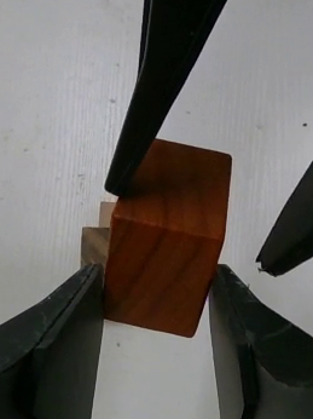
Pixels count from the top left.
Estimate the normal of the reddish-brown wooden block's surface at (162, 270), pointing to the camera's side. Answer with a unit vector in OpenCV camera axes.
x=-0.16, y=0.58, z=-0.80
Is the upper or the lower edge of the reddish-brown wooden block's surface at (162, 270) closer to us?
the upper edge
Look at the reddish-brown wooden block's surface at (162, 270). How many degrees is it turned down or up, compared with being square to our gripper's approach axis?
14° up
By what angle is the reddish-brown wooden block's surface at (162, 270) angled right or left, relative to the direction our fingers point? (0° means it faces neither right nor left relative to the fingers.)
8° left
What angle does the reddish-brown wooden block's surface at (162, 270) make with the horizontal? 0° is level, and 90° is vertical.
48°
